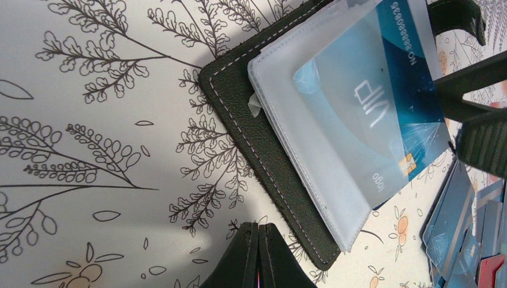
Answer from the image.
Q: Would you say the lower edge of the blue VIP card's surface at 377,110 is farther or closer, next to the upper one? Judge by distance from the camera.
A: farther
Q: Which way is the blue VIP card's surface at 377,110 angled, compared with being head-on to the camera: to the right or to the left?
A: to the right
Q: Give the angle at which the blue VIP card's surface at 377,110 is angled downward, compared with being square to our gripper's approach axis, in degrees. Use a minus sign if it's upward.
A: -8
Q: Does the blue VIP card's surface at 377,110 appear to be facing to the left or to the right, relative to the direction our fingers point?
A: to the right
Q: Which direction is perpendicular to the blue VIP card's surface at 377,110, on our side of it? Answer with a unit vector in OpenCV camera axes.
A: [0.34, 0.27, -0.90]
